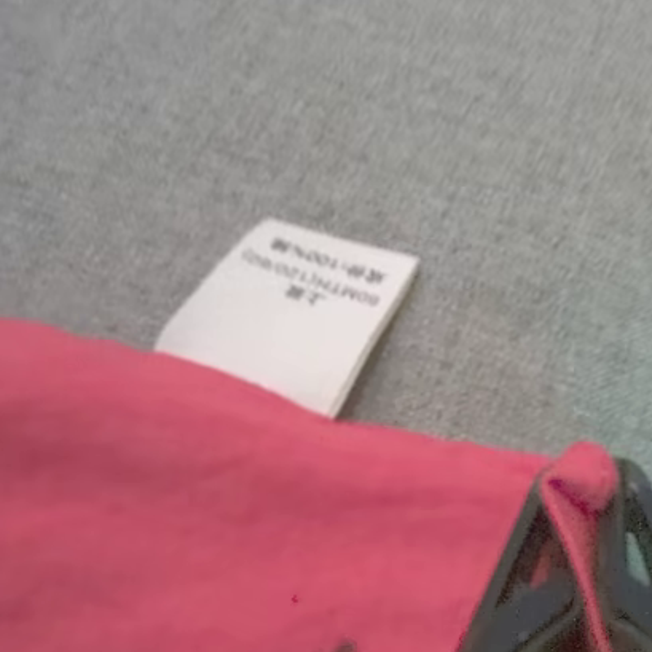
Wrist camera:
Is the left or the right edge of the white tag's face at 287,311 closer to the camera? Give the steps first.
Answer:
Normal (right, down, forward): x=-0.17, y=-0.56, z=-0.81
Result: Right.
